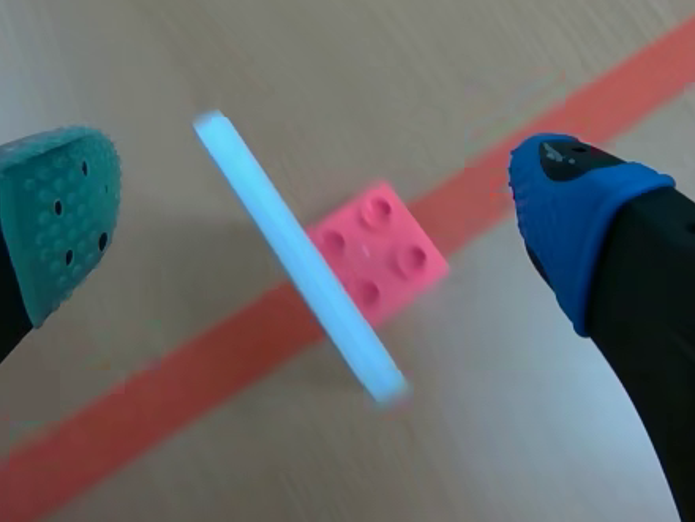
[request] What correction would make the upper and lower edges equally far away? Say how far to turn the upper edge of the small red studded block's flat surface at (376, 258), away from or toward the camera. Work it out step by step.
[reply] Normal (right, down, forward): [-0.04, -0.10, -0.99]
Result: Turn it 6° toward the camera
